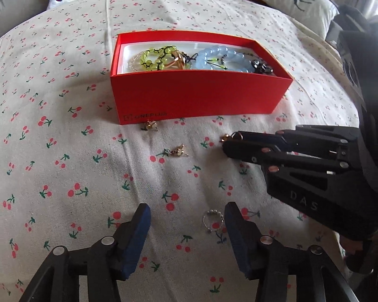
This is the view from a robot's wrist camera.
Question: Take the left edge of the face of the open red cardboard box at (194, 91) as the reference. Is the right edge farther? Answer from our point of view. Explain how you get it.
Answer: Normal (right, down, forward): (0.23, 0.84, -0.49)
Result: Yes.

